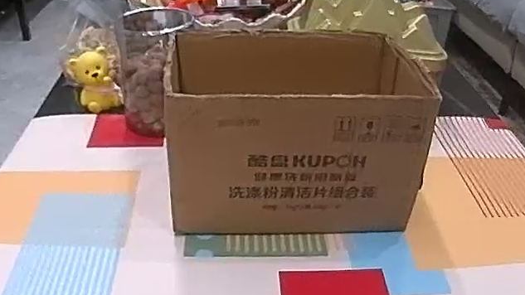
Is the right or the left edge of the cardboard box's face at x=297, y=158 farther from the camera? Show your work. Normal (right, down, forward): [0.07, 0.56, -0.82]
Result: the right edge
